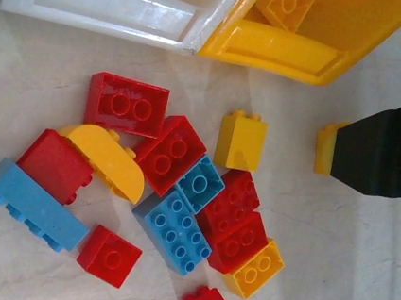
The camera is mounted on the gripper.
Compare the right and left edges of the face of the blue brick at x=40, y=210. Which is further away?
Right.
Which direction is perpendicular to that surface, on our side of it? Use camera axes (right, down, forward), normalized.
(0.59, 0.11, -0.80)
